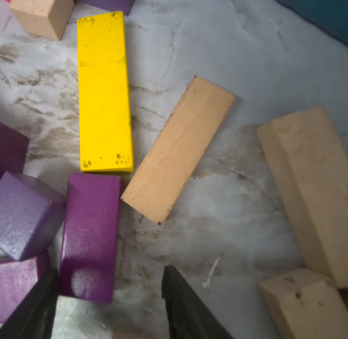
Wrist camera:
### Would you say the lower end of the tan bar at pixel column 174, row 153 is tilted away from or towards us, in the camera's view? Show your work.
Ends: lower column 141, row 214; upper column 213, row 83
Axis, upper to lower (right, down, forward): (-0.48, 0.85, -0.21)
Result: Towards

